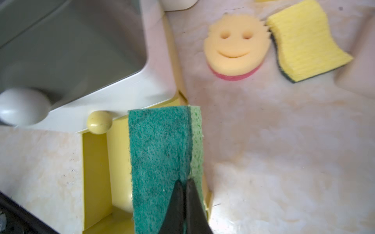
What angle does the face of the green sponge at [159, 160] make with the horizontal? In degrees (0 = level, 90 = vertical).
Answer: 17 degrees.
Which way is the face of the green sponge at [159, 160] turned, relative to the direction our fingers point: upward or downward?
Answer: Up.
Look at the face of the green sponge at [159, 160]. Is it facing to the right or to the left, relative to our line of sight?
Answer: Left.
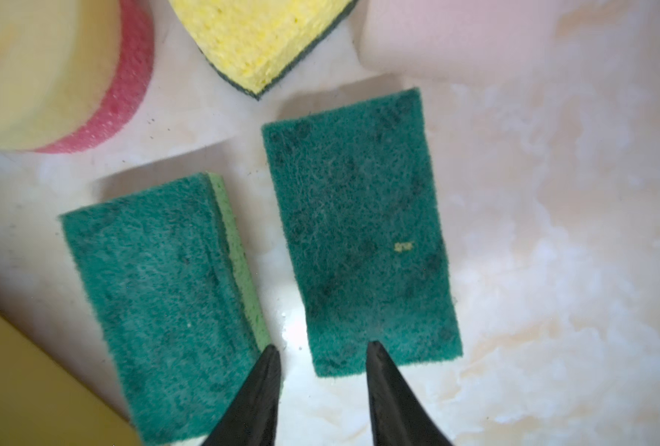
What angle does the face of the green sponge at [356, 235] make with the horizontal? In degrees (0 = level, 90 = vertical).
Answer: 2 degrees.
